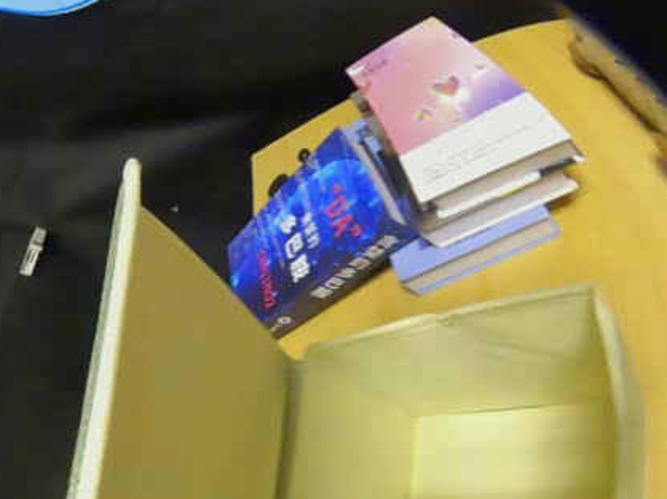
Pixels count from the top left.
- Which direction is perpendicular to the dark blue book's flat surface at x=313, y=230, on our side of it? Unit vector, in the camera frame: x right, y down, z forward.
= x=-0.74, y=-0.33, z=-0.59
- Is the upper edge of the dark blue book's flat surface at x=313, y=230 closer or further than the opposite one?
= further
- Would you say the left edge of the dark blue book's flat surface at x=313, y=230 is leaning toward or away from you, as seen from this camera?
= away
